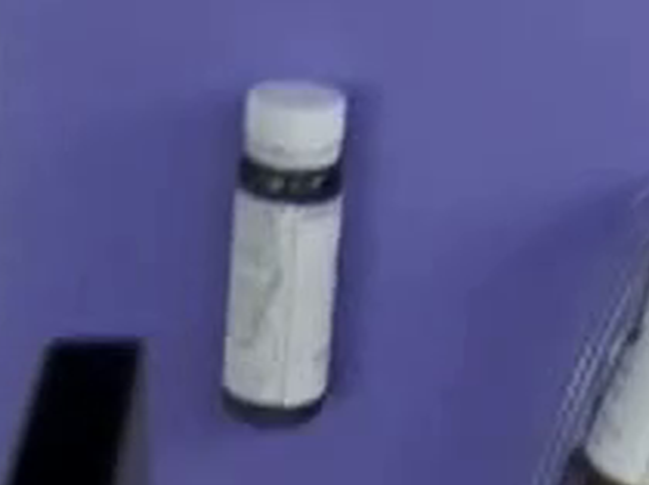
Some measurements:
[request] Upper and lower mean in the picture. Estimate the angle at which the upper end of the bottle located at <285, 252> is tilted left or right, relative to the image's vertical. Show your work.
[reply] Ends: upper <290, 81>; lower <280, 425>
Result: 2° right
